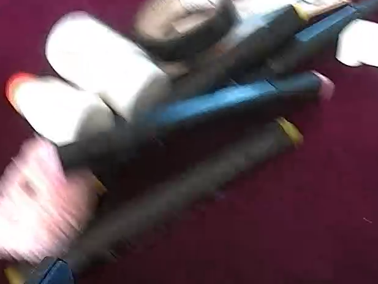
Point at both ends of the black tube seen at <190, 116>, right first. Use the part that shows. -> <322, 75> and <60, 160>
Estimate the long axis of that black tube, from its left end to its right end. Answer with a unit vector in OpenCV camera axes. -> (0.92, -0.32, 0.25)
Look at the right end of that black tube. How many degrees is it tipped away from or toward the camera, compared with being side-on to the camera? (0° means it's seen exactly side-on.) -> 18 deg away from the camera
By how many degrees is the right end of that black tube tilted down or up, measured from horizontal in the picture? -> 18 deg up
